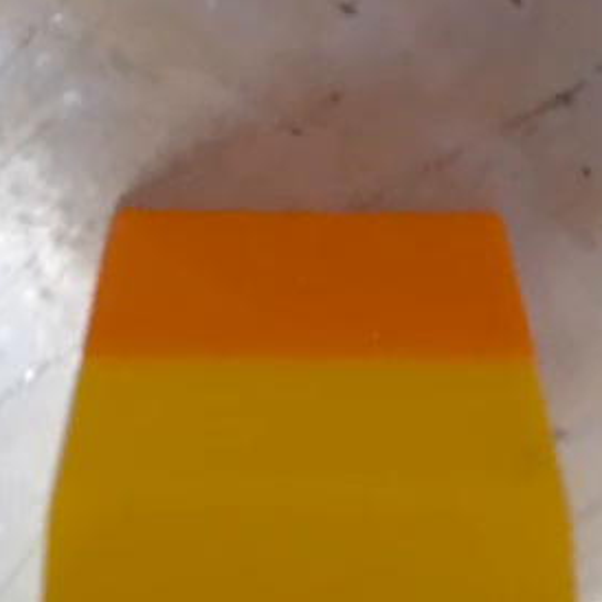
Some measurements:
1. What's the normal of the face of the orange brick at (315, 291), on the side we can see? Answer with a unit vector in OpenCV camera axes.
[0.03, -0.85, -0.52]
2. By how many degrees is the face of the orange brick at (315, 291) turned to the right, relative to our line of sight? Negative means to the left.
3
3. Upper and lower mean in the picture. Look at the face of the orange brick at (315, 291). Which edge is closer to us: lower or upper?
lower
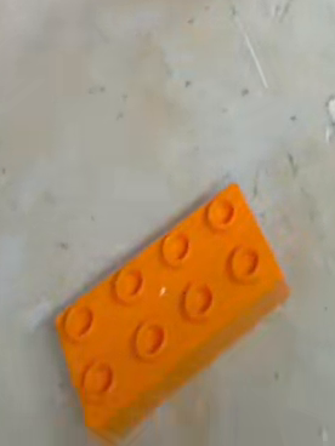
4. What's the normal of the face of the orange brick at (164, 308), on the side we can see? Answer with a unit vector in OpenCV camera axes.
[-0.24, -0.30, -0.93]
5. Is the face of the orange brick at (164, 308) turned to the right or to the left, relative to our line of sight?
left
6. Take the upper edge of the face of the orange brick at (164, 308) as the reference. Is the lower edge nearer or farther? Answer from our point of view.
nearer
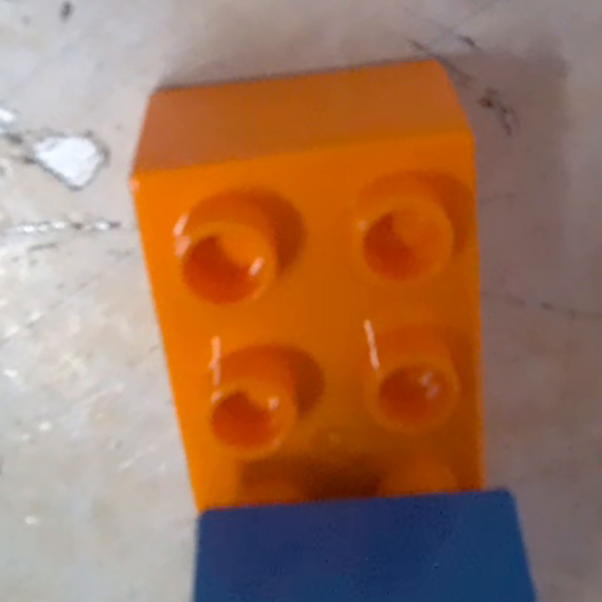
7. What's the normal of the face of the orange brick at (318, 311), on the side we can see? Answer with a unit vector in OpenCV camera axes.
[0.07, 0.50, -0.86]
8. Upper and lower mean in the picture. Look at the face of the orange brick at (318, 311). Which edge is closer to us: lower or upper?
upper
